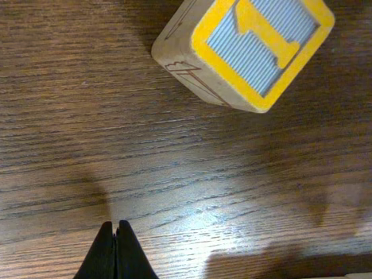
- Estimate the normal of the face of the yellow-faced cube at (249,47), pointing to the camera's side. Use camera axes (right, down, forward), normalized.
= (0.41, 0.21, -0.89)
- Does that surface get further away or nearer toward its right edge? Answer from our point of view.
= Further away
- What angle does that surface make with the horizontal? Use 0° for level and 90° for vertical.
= 1°
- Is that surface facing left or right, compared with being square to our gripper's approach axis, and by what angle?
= 11° right
